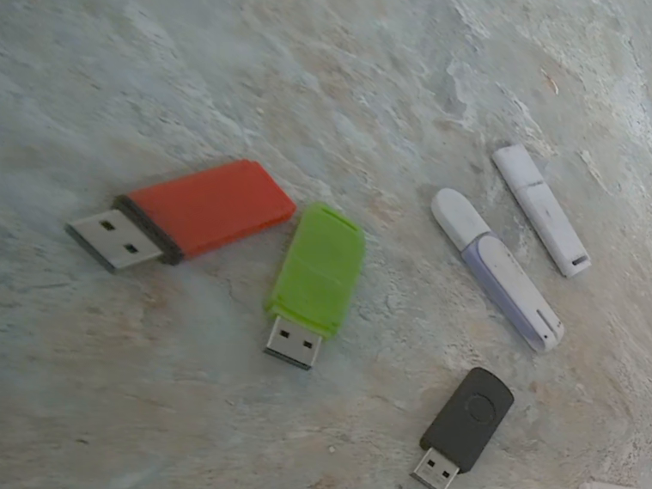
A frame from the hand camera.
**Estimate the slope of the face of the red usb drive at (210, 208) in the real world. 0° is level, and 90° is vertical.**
11°

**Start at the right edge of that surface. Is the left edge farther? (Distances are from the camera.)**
no

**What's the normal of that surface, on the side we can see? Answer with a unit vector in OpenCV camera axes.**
[0.53, -0.31, -0.79]

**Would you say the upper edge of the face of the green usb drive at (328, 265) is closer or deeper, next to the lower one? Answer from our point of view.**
deeper

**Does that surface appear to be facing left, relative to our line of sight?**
no

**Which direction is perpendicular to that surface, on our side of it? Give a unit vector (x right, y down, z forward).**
[0.39, -0.45, -0.80]

